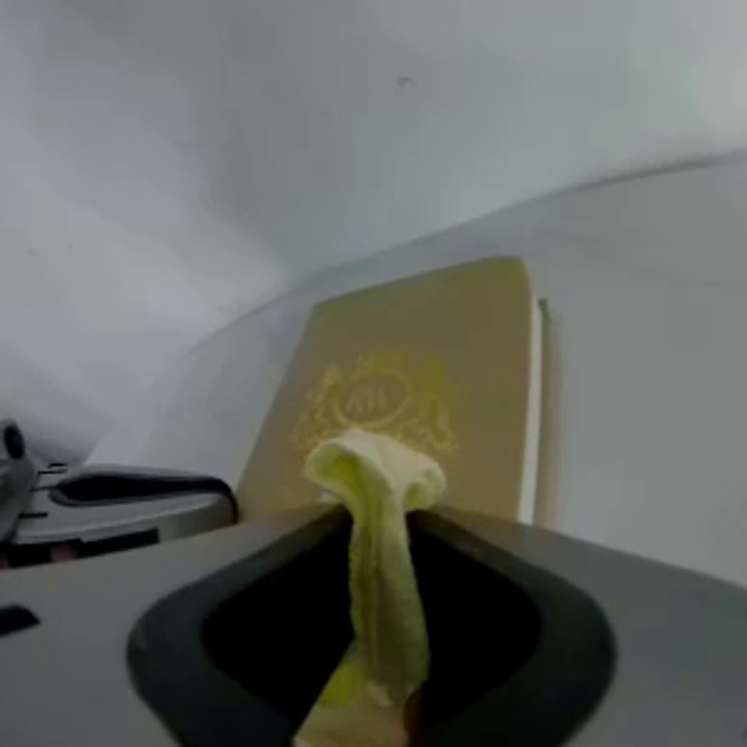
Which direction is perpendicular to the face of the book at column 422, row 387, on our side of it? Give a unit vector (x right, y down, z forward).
(-0.54, -0.49, -0.69)
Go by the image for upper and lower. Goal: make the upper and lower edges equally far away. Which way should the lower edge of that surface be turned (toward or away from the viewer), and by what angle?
Turn it away from the viewer by 31 deg
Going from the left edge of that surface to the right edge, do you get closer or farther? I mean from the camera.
Closer
